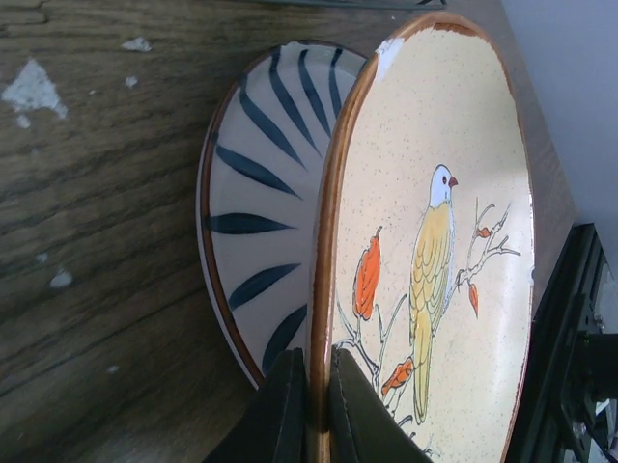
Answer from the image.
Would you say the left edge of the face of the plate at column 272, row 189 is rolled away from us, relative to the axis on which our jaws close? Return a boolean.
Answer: False
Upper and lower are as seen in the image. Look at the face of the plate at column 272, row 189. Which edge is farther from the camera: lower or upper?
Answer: Upper
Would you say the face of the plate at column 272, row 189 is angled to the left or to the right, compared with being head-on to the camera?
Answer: Right
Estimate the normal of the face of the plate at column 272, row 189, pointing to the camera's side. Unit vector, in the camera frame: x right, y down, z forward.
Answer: (0.62, -0.19, -0.76)
